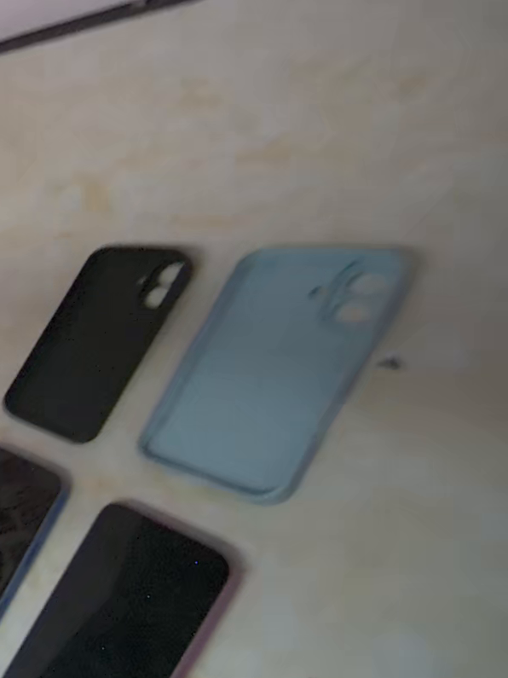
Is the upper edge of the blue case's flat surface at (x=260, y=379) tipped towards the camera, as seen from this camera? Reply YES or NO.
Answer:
NO
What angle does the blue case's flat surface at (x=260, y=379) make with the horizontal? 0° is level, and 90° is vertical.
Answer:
0°
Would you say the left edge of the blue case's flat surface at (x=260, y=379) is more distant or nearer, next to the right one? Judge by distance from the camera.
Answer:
more distant
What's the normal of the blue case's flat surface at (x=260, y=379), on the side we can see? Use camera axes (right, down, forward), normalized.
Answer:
[-0.31, -0.50, -0.81]
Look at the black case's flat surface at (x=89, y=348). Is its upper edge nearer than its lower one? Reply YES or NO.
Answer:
NO
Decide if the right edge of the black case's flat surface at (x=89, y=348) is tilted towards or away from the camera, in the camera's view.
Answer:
towards the camera
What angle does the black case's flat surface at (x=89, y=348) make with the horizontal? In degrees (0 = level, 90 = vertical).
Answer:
1°
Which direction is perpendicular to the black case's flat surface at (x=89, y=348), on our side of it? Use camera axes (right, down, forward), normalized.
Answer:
[-0.30, -0.50, -0.82]
